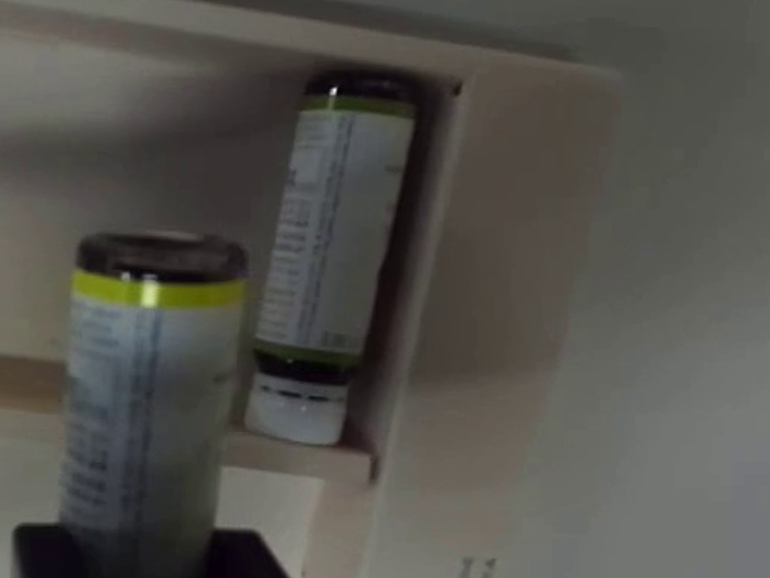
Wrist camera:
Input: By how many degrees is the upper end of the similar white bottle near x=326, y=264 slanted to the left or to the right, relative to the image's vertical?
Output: 13 deg right
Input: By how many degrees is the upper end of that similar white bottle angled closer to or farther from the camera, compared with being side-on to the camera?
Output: 0 deg
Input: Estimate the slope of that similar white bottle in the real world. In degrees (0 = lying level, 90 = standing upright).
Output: 1 deg
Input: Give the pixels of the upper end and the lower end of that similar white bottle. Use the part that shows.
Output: x=370, y=72 and x=286, y=441
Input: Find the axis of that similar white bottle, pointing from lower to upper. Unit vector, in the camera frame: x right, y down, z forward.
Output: (0.19, -0.98, -0.01)
